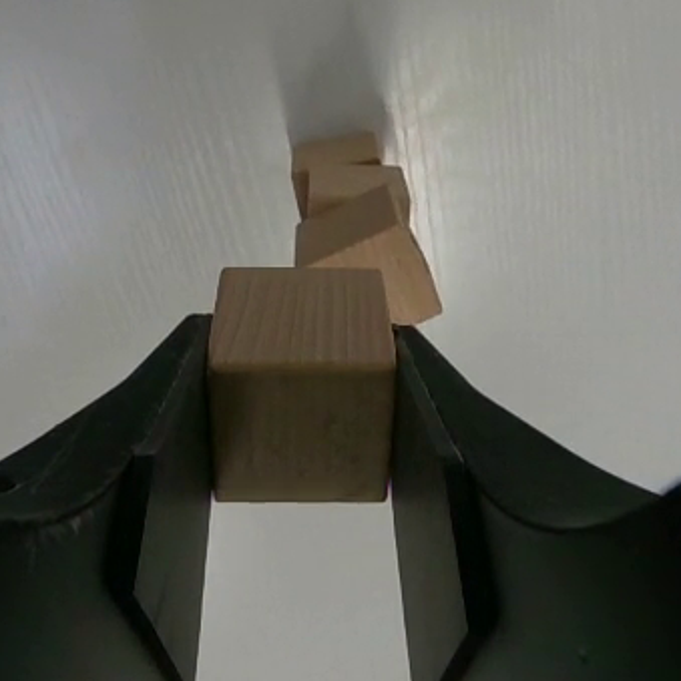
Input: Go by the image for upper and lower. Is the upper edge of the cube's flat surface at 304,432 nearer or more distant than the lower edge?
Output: nearer
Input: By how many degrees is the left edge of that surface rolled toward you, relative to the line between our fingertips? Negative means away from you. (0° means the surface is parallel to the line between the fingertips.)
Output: 0
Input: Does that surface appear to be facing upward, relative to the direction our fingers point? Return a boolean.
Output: true
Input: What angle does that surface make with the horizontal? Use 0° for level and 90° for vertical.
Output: 3 degrees
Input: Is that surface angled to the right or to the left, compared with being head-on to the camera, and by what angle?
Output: 0 degrees
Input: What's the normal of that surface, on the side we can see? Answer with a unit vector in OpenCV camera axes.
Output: [0.03, 0.56, -0.83]
